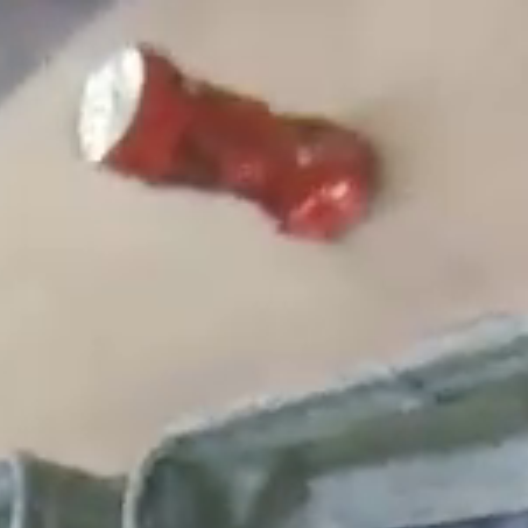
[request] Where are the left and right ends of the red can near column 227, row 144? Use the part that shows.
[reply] column 82, row 94 and column 370, row 202
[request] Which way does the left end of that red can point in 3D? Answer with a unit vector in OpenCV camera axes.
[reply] (-0.70, -0.21, -0.68)
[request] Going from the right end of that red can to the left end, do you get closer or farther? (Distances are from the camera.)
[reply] closer
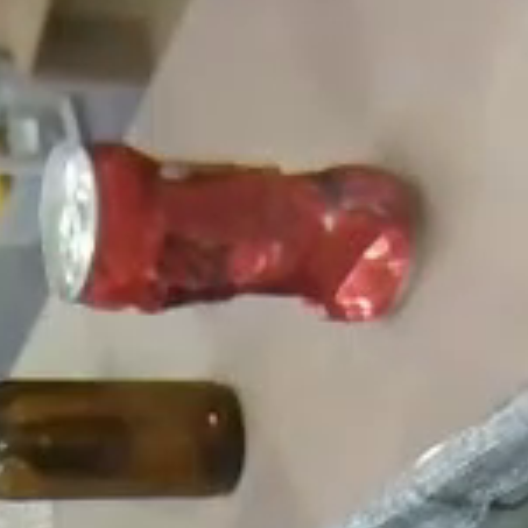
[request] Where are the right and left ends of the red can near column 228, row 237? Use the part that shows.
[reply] column 413, row 249 and column 43, row 233
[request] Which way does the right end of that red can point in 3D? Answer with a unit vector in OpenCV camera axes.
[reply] (0.83, 0.01, 0.56)
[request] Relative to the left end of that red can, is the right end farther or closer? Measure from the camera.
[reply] farther
